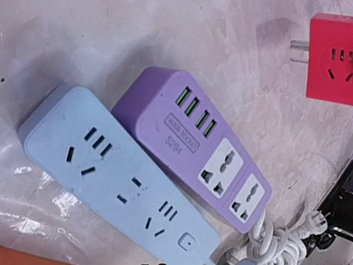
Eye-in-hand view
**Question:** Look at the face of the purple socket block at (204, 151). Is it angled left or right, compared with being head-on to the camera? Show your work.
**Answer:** Normal (right, down, forward): x=0.61, y=0.22, z=-0.76
Result: right

